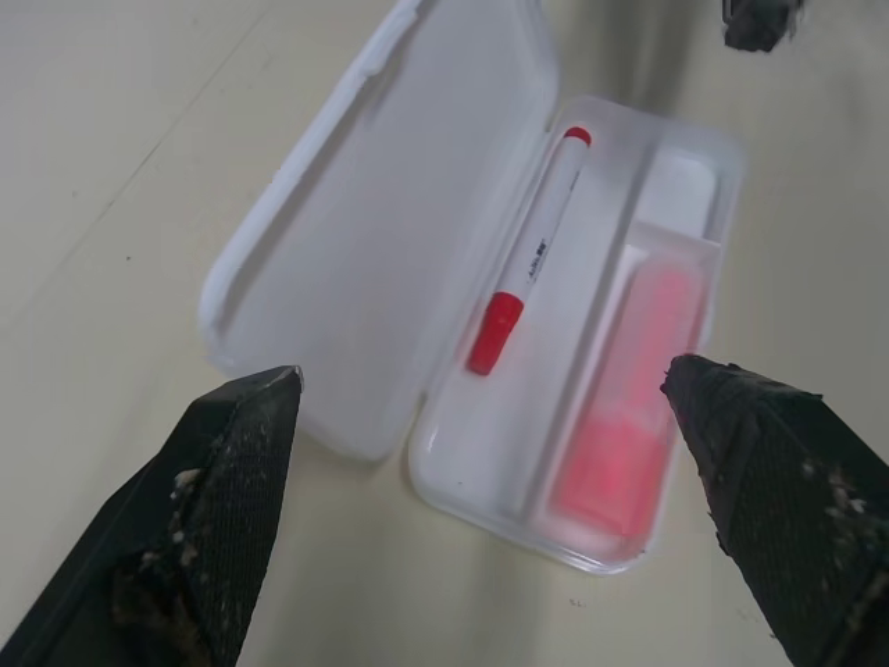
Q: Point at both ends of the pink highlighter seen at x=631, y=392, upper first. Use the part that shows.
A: x=671, y=258 and x=591, y=525
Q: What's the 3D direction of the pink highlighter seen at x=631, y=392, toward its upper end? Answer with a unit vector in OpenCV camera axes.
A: [0.39, -0.84, 0.39]
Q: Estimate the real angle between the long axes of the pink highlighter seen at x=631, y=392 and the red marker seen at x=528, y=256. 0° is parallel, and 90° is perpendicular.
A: 1°.
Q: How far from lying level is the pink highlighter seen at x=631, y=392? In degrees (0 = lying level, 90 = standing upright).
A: 1°.
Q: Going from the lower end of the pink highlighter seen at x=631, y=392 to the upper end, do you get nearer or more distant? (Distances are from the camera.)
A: More distant.
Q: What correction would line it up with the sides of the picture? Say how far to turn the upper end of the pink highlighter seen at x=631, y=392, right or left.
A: Turn it 17° left.
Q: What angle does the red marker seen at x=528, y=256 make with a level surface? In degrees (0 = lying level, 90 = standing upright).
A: 0°.
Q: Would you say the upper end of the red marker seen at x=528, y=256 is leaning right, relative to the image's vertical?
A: Yes.
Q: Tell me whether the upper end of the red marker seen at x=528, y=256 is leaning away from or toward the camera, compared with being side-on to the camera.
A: Away from the camera.
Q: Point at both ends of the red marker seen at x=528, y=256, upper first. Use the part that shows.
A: x=582, y=128 and x=477, y=373
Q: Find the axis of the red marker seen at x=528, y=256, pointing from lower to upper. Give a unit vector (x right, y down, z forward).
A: [0.39, -0.84, 0.36]
